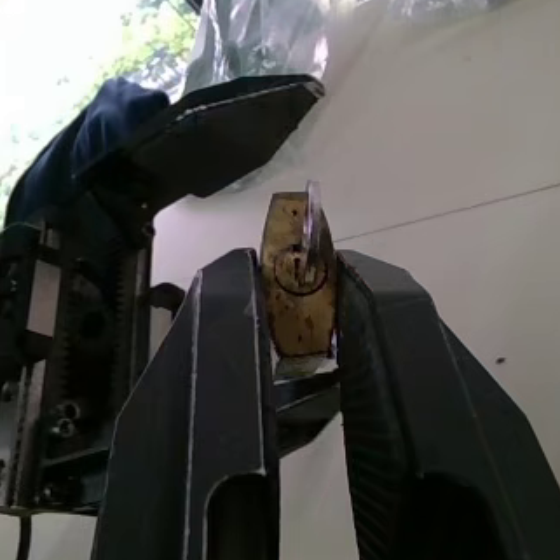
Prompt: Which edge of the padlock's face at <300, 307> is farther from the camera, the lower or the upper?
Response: Lower

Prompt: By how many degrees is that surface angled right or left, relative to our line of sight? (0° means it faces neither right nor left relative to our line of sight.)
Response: Right by 16°

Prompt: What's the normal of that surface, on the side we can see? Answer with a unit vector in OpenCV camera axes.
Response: (0.24, 0.20, -0.95)

